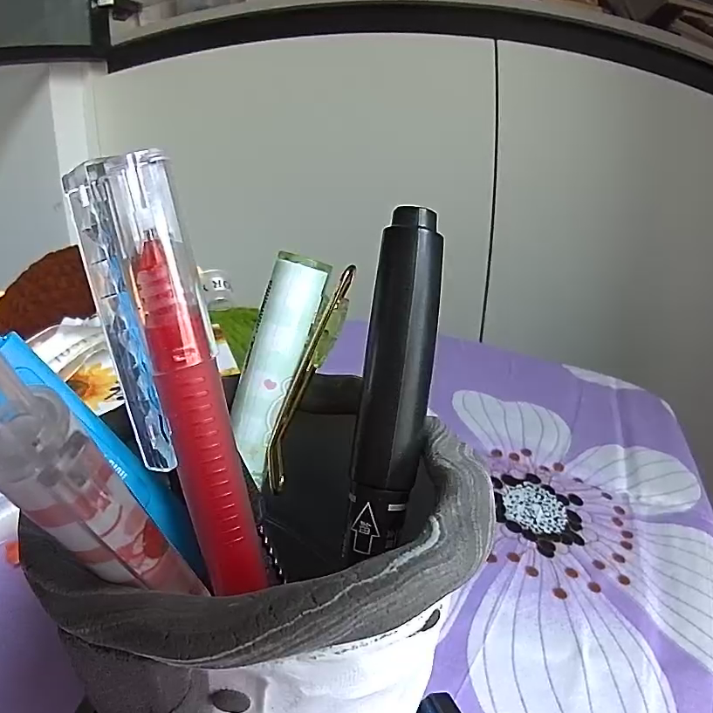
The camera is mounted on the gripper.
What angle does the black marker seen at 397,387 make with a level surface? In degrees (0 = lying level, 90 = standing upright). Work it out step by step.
Ends: upper 415,206; lower 369,569
Axis, lower to upper (right, down, forward): (0.13, -0.98, 0.14)
Up: (0.04, -0.93, -0.36)
Result: 60°
